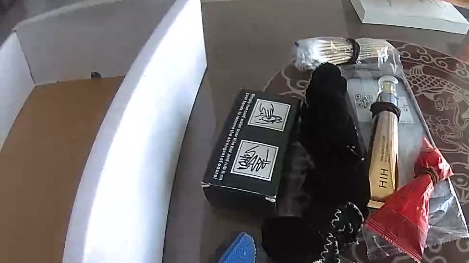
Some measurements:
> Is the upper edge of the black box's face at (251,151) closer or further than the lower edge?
further
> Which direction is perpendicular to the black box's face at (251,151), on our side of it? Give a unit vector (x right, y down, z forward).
(-0.09, -0.63, -0.77)
